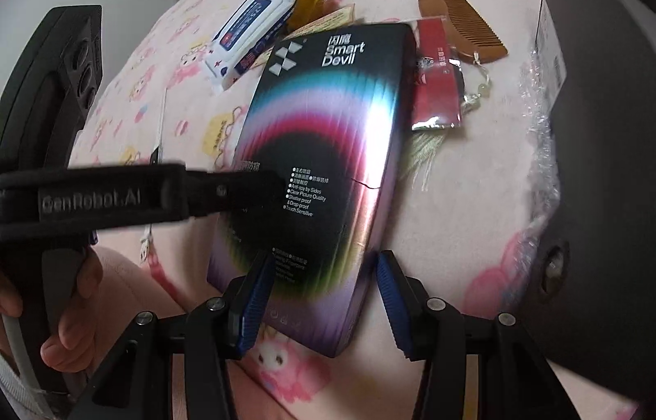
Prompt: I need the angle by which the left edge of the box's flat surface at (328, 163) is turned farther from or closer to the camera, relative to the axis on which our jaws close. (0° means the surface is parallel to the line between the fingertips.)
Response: 27° farther from the camera

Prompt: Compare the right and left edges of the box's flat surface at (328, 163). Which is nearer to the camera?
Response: the right edge

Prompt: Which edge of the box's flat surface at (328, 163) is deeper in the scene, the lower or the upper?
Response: the upper edge

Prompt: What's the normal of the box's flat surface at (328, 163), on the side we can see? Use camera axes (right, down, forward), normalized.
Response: [-0.44, -0.12, -0.89]

